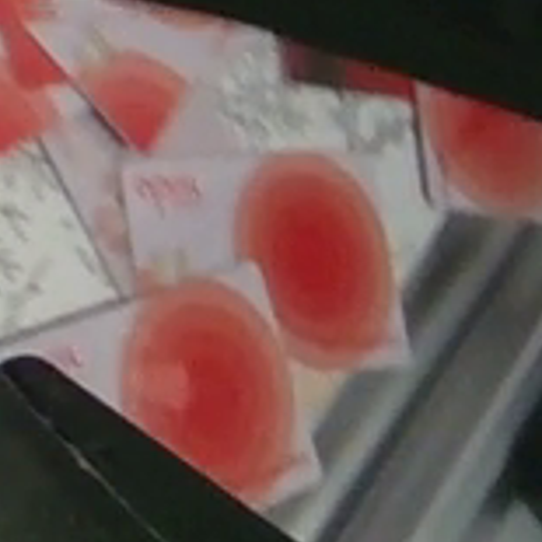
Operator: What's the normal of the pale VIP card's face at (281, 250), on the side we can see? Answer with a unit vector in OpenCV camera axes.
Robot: (0.73, -0.09, -0.68)
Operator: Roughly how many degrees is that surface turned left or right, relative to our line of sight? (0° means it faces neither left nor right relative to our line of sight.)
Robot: right by 47 degrees
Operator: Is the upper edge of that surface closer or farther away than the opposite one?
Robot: farther away
